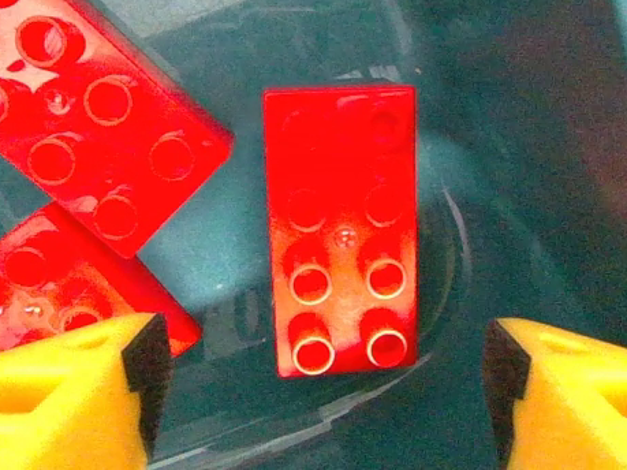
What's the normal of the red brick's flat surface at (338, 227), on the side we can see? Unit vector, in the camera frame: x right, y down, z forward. [0.03, 0.30, -0.95]
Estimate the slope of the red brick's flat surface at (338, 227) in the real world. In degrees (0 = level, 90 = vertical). 3°
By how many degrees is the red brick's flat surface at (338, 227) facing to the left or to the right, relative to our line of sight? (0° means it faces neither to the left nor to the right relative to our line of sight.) to the right by 5°
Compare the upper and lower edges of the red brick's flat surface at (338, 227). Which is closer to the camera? the upper edge
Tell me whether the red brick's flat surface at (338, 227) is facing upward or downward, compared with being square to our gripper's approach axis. upward
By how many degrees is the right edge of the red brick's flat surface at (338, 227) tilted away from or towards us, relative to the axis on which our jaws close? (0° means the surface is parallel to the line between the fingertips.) away from us by 3°
